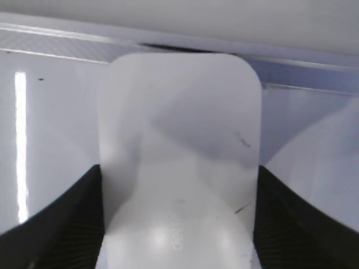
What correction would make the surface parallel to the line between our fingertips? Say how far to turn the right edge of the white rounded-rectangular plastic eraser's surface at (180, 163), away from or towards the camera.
Turn it 3° away from the camera.
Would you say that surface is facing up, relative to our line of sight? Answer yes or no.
No.
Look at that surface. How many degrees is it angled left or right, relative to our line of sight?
1° left.
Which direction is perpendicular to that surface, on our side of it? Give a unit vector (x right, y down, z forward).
x=-0.02, y=0.20, z=-0.98
